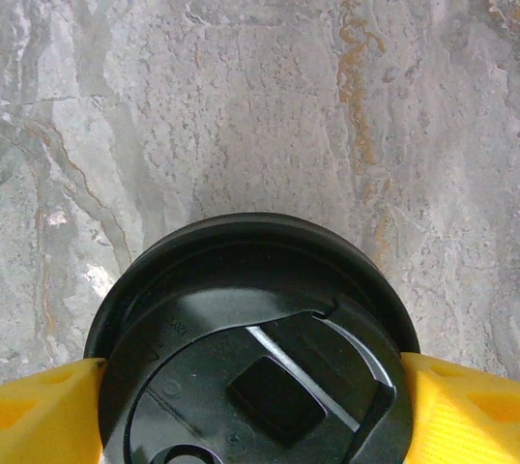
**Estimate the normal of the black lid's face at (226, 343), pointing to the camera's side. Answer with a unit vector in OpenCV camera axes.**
[-0.01, 0.16, -0.99]

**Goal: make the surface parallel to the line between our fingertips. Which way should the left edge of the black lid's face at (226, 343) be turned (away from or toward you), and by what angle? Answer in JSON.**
{"turn": "toward", "degrees": 2}

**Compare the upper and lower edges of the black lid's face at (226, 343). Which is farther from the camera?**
The lower edge

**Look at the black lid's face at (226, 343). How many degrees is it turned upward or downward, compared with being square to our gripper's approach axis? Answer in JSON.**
{"direction": "up", "degrees": 16}

